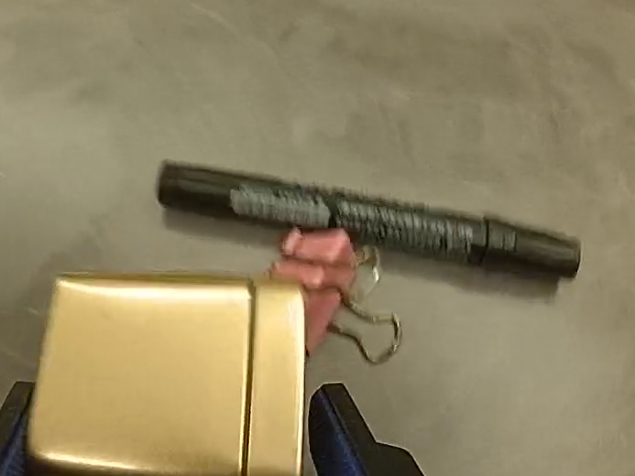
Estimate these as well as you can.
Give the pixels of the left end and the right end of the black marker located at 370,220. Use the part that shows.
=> 157,182 and 579,264
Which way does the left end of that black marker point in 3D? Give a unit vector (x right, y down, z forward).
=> x=-0.98, y=-0.18, z=0.00
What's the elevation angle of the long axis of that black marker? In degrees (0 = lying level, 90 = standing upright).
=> 0°.
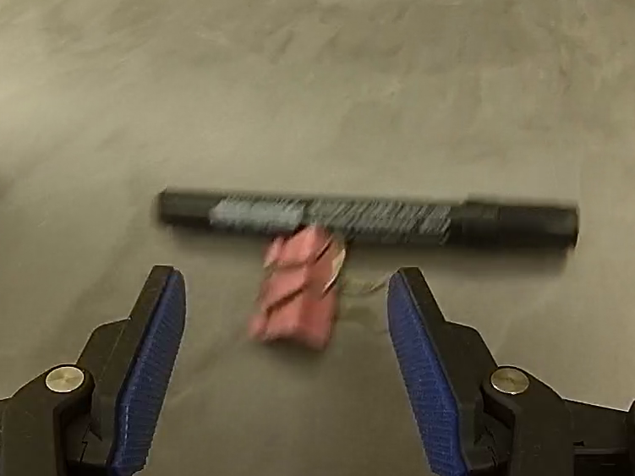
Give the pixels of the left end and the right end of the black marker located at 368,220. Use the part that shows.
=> 156,205 and 579,226
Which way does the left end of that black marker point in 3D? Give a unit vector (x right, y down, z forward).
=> x=-0.95, y=-0.07, z=0.29
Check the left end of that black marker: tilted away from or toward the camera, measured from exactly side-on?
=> Away.
